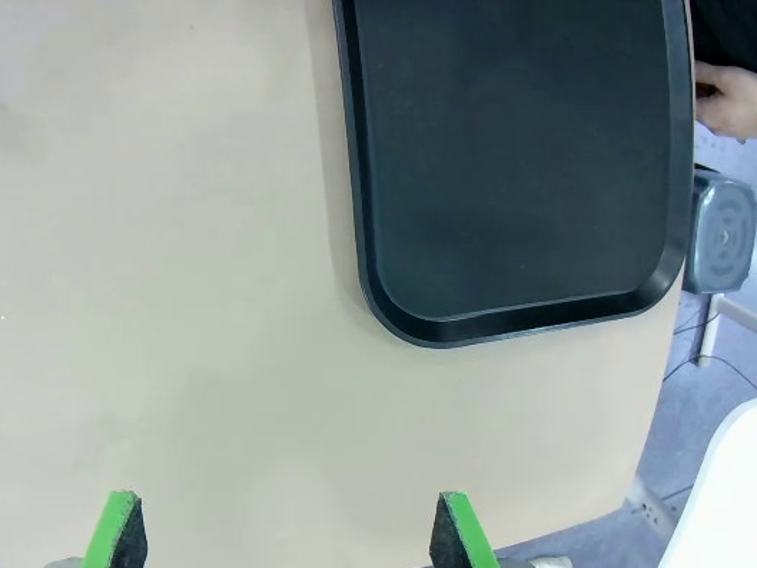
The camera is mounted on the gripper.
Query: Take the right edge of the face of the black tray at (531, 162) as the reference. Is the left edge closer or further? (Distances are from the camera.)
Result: closer
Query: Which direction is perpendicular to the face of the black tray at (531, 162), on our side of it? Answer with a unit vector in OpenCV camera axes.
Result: [0.26, 0.29, -0.92]
